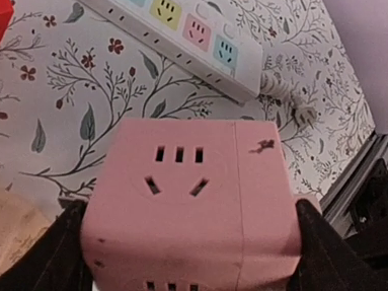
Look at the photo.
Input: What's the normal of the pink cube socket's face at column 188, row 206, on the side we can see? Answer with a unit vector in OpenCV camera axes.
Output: [0.03, -0.76, -0.65]
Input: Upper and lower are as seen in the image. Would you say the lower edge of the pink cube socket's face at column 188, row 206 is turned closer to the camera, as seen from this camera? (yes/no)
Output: yes
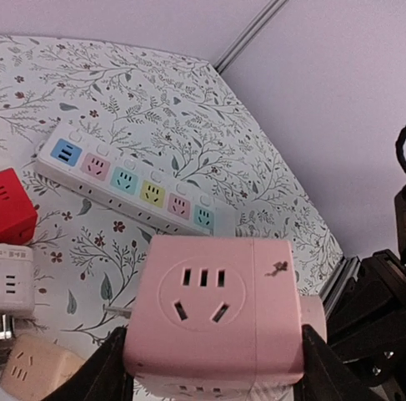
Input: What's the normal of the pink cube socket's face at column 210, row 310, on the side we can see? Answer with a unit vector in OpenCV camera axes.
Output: [-0.03, -0.68, -0.73]
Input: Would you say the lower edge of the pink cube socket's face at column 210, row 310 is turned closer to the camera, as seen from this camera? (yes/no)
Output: yes
